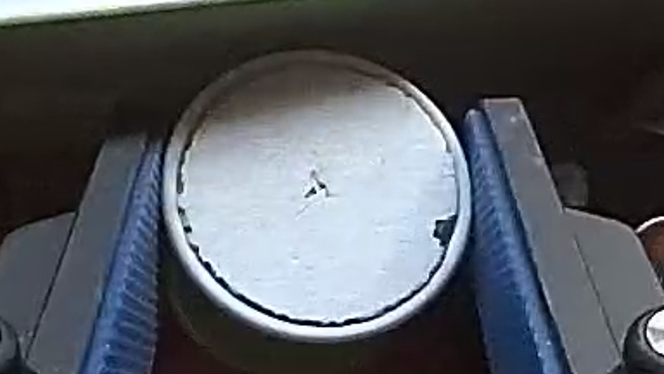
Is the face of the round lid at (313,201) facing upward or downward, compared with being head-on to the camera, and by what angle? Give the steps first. Normal (right, down, forward): [0.14, -0.42, -0.90]
Result: up by 24 deg
